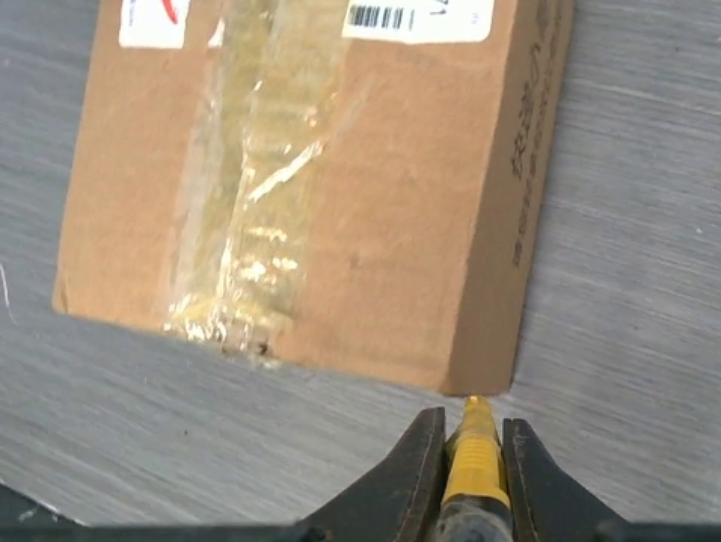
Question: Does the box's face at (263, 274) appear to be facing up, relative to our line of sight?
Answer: Yes.

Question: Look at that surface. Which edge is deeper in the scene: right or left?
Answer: Left.

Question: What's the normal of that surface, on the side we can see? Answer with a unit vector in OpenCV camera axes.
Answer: x=-0.43, y=-0.22, z=-0.88

